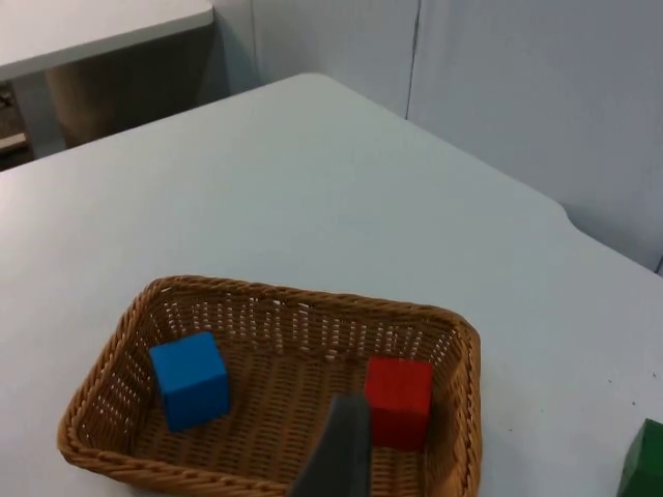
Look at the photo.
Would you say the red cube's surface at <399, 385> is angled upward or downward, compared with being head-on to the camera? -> upward
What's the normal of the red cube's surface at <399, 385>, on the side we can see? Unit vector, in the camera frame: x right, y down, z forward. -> [0.01, -0.76, -0.65]
